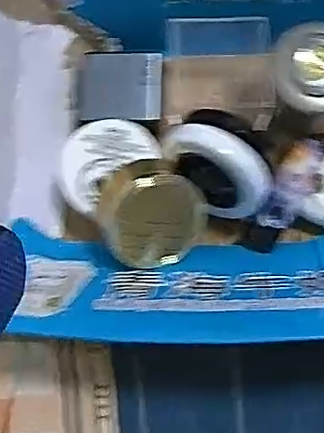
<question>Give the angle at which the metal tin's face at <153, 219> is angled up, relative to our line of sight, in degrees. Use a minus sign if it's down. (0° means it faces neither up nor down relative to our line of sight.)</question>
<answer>-24</answer>
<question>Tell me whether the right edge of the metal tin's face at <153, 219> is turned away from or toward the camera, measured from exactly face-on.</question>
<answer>Away.</answer>
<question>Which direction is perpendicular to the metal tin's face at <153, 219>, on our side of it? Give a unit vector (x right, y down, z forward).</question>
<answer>(0.40, 0.38, -0.84)</answer>
